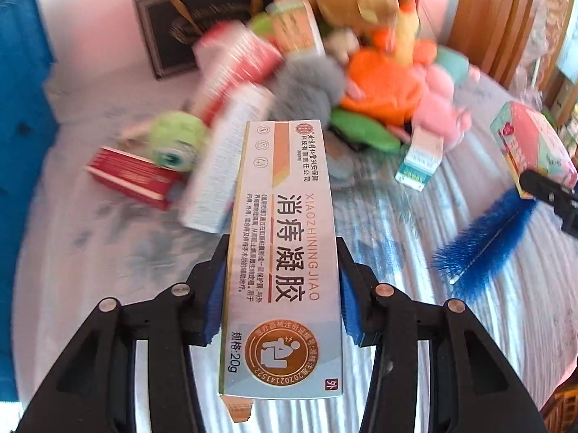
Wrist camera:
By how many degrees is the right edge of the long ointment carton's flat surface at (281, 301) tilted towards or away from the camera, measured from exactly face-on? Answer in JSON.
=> {"direction": "towards", "degrees": 3}
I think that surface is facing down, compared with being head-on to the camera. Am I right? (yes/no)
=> no
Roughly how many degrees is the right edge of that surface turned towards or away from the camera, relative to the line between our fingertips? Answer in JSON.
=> {"direction": "towards", "degrees": 5}
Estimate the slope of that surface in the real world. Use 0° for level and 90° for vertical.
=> 3 degrees
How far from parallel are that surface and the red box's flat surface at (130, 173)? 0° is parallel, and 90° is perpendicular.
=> 5 degrees
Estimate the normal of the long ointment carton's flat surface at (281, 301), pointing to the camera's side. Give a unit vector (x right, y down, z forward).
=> x=-0.04, y=-0.49, z=-0.87
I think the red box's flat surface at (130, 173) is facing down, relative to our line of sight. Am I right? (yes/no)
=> no
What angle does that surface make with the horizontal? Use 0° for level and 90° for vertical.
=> 4 degrees
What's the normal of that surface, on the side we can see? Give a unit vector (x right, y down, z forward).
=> x=0.04, y=-0.44, z=-0.90
